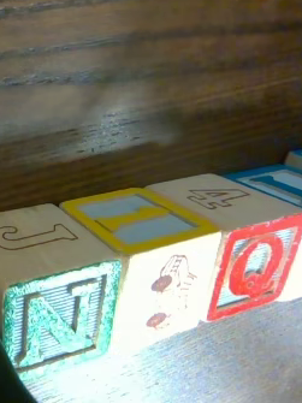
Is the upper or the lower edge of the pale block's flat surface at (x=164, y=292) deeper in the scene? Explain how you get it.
Normal (right, down, forward): x=0.65, y=0.36, z=-0.66
Result: Lower.
